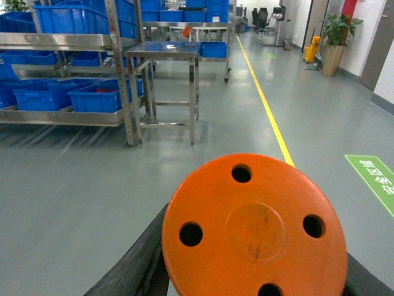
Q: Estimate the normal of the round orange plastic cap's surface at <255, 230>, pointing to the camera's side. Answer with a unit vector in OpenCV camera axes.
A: [-0.05, -0.23, -0.97]
